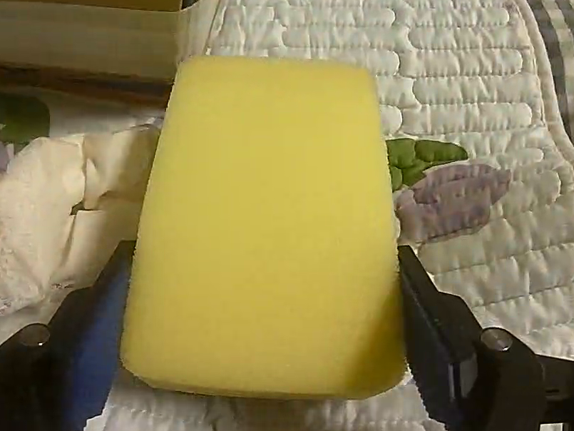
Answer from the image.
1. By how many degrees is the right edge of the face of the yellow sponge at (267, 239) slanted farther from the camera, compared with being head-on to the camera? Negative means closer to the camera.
-2
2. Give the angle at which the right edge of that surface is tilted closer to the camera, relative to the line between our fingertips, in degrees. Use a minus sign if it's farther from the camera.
3
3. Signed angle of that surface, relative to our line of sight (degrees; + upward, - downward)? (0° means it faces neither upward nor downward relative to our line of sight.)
24
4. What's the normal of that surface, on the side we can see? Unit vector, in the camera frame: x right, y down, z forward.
(0.00, -0.45, -0.89)
